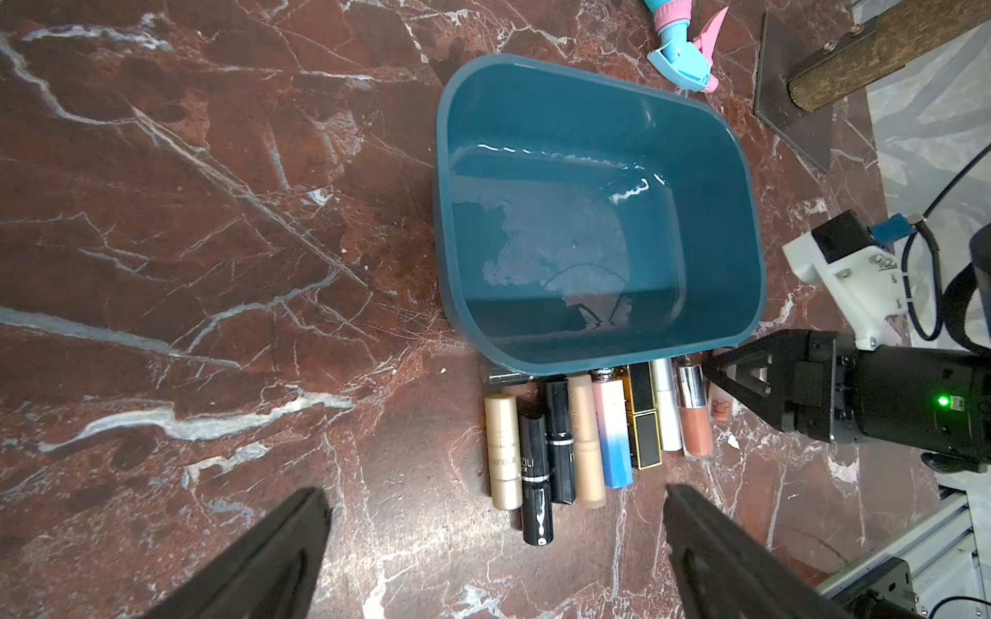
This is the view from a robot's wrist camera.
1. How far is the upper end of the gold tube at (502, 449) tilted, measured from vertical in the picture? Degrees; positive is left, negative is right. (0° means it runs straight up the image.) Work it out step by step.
Ends: upper (498, 394); lower (507, 510)
Result: 4
